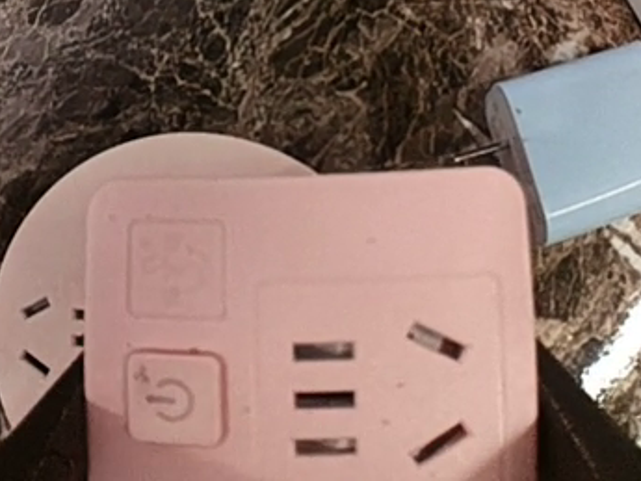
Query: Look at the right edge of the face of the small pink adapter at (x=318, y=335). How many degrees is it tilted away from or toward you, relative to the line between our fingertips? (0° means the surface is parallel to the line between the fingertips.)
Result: 1° toward
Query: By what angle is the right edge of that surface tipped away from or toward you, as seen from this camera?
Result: 1° toward
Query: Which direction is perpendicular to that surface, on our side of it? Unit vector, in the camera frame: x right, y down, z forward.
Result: [-0.01, -0.07, -1.00]
